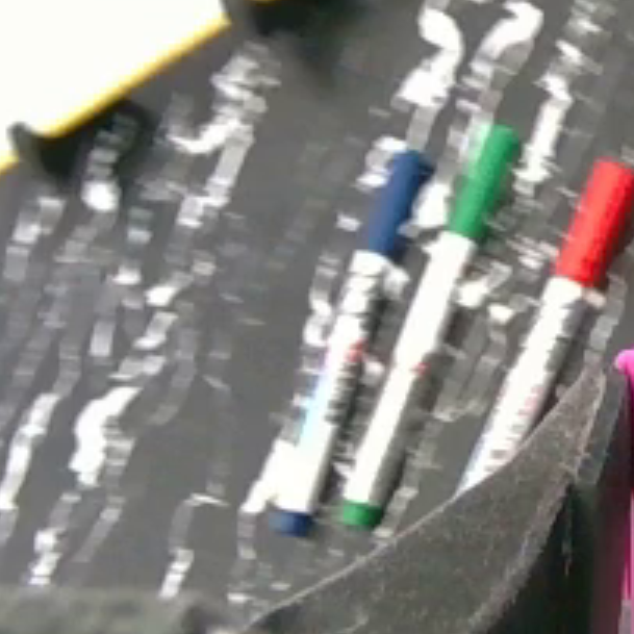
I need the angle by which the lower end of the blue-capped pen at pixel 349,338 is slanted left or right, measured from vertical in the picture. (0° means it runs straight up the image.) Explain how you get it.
Ends: lower 285,533; upper 410,151
Result: 18 degrees left.
